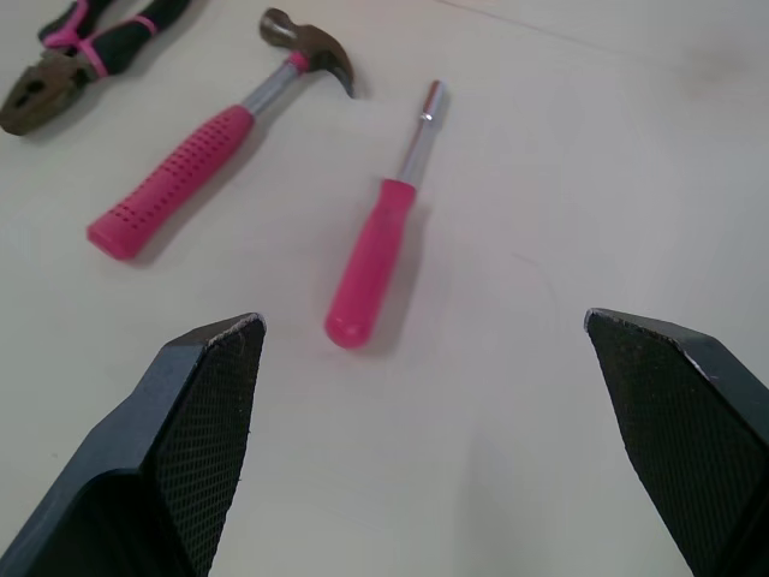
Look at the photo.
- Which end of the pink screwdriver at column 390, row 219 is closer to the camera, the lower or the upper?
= Lower
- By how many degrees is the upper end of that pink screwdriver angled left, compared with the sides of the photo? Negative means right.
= -22
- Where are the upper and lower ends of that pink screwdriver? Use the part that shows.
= column 446, row 83 and column 338, row 345
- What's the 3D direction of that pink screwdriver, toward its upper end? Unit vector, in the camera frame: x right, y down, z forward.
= [0.29, -0.77, 0.57]
